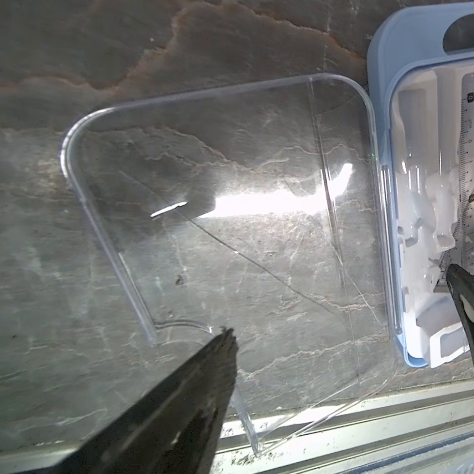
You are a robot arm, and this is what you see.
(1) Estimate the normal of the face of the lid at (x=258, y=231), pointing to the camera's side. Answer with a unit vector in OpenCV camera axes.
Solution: (0.11, 0.48, -0.87)
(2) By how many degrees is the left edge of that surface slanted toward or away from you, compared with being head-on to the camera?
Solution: Toward by 10 degrees.
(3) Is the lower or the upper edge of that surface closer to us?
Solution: Upper.
